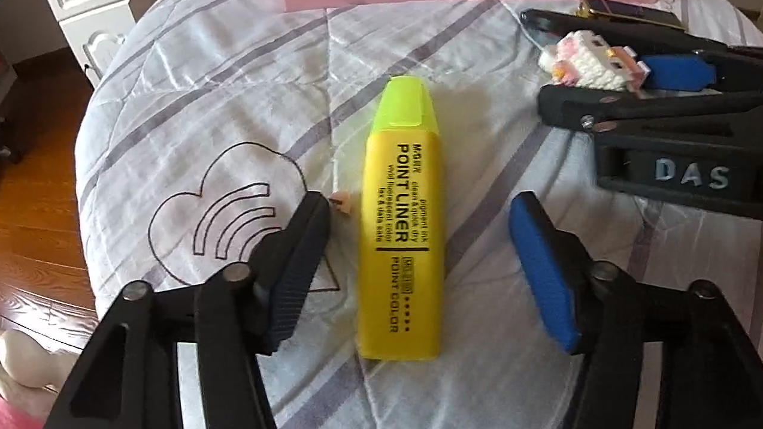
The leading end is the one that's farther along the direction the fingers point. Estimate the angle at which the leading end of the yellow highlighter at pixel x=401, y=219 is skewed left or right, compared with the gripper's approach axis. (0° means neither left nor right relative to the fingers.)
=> 1 deg left
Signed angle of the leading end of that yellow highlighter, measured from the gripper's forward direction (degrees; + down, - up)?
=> -34
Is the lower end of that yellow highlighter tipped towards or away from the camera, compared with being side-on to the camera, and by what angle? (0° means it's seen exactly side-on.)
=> 27 deg towards
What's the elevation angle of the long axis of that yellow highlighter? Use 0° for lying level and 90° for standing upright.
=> 4 deg
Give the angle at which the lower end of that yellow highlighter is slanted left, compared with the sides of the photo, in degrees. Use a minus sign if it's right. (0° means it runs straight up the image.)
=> 0
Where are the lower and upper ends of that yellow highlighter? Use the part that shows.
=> x=403, y=360 and x=402, y=76
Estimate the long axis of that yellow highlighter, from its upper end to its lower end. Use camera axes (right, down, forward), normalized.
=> [-0.03, 0.92, -0.40]
